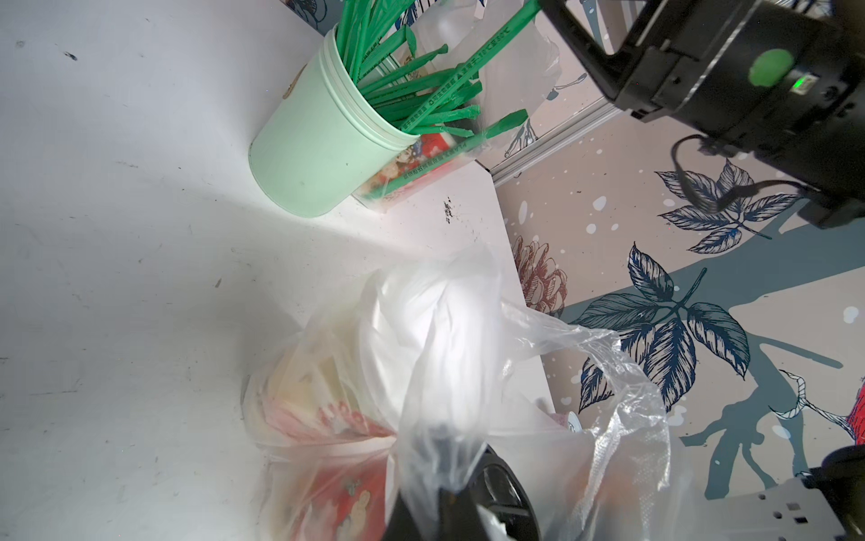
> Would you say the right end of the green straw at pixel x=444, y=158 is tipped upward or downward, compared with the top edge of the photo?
up
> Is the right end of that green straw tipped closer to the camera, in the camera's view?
yep
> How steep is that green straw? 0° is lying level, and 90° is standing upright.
83°
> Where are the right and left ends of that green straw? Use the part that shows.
x=526, y=112 and x=369, y=199
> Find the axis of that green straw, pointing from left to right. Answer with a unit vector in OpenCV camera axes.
x=0.79, y=-0.22, z=-0.57
